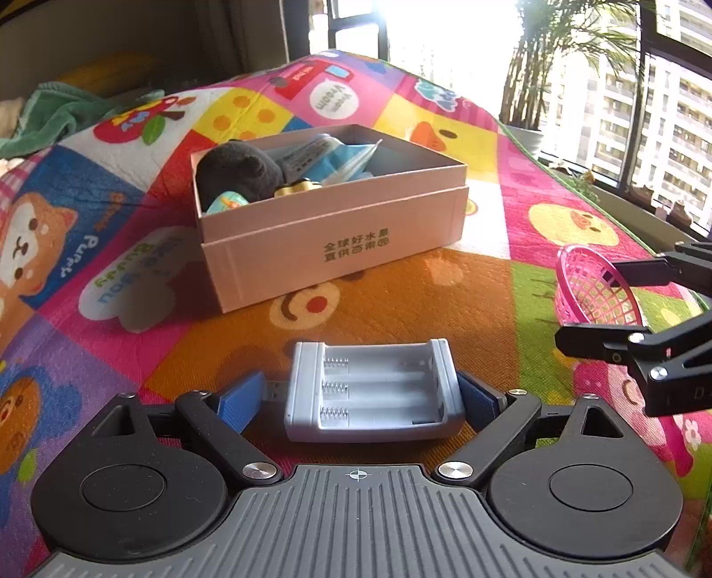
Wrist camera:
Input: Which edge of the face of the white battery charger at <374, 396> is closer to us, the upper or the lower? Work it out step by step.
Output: Normal (right, down, forward): (-0.02, -0.71, -0.71)
Result: lower
